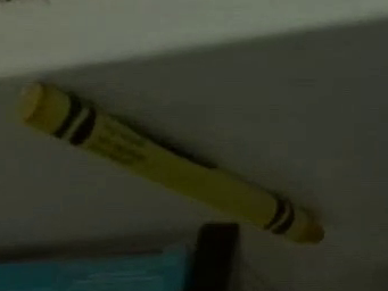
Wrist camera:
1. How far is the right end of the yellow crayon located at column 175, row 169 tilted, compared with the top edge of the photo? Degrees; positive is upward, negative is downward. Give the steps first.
Ends: right column 322, row 239; left column 21, row 97
Result: -25
